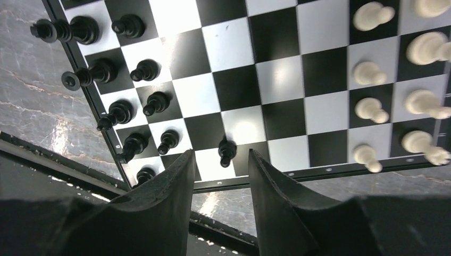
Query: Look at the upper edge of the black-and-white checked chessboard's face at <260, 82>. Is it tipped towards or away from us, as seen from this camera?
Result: Towards
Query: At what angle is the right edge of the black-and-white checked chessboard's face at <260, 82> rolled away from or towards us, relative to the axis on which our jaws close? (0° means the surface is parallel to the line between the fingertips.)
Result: Towards by 6°
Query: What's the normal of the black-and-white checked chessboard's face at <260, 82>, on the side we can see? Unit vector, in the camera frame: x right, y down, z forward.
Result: (-0.09, 0.41, -0.91)
